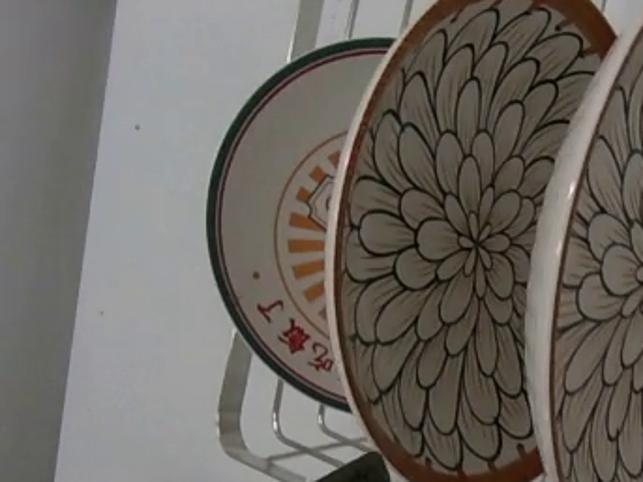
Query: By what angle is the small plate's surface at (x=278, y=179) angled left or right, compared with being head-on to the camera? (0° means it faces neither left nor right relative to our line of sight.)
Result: Right by 11 degrees
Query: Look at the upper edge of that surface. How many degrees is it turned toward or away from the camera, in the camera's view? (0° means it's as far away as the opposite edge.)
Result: Toward by 5 degrees
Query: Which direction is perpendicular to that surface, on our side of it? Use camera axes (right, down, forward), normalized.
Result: (0.23, 0.15, -0.96)
